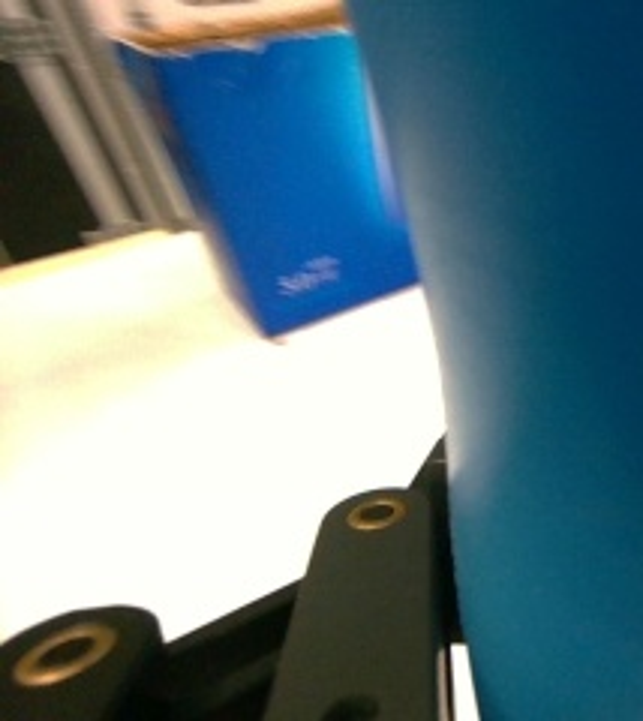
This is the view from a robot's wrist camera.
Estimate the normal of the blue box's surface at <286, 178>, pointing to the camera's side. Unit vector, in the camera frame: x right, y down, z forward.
(0.32, 0.43, -0.85)

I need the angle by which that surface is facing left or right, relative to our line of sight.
16° right

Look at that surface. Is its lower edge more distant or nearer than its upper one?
more distant

